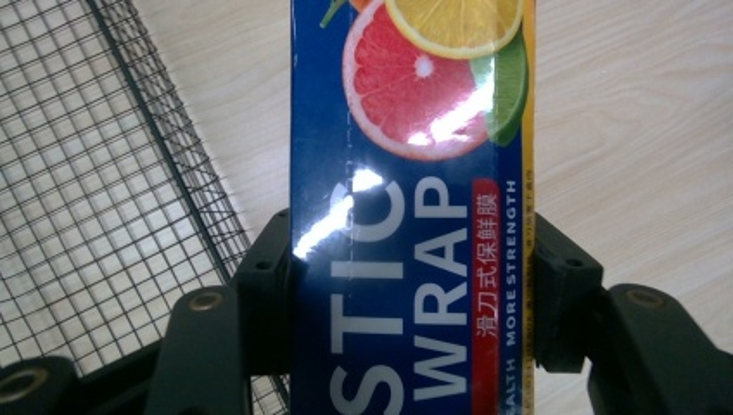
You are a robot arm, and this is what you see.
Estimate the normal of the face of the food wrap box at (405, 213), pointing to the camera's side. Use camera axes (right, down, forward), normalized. x=-0.04, y=0.01, z=-1.00
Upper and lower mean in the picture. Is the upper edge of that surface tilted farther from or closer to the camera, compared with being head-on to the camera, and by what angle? 1 degree closer to the camera
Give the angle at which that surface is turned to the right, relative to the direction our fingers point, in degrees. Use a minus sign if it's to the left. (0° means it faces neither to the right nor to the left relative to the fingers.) -2
